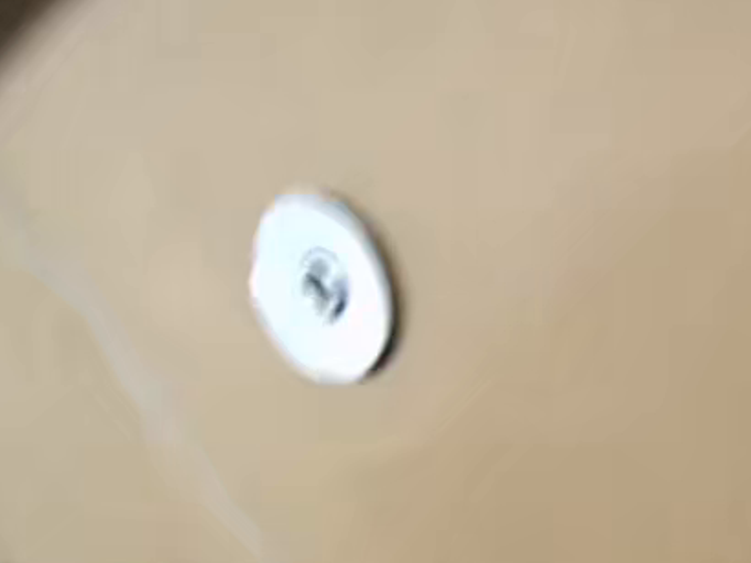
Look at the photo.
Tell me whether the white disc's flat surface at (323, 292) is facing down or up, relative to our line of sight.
Down
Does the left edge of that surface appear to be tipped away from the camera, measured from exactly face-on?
Yep
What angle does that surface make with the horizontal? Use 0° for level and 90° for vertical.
77 degrees
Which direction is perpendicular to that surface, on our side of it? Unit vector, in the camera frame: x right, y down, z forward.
[-0.73, 0.19, -0.65]
